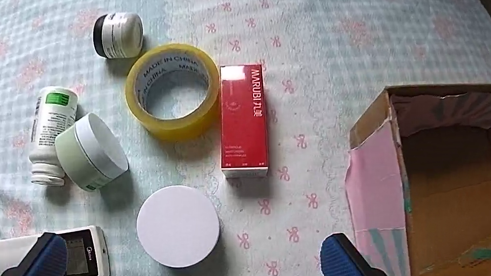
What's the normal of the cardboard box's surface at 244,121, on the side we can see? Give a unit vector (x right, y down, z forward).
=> x=0.02, y=-0.29, z=-0.96
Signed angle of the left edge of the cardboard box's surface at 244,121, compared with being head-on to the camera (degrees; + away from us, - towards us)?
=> -1
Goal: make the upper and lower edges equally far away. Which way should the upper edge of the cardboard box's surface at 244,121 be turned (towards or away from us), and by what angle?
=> turn it 20° towards us
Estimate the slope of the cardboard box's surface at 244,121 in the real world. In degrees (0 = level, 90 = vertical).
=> 1°
